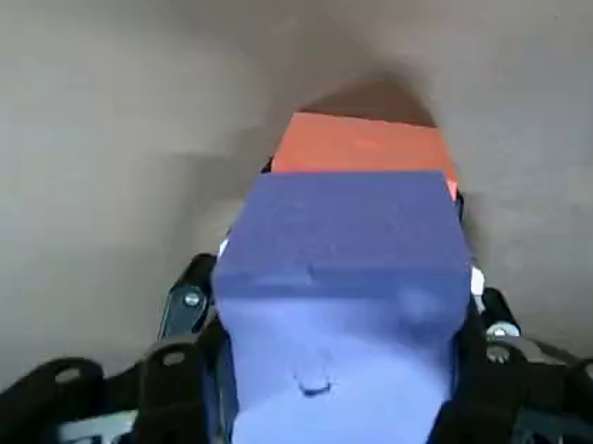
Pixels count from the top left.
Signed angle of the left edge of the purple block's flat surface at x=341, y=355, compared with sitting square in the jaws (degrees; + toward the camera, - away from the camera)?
2
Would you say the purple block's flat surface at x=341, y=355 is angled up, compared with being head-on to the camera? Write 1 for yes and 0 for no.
0
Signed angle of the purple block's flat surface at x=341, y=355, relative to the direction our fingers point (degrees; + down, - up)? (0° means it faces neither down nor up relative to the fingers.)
5
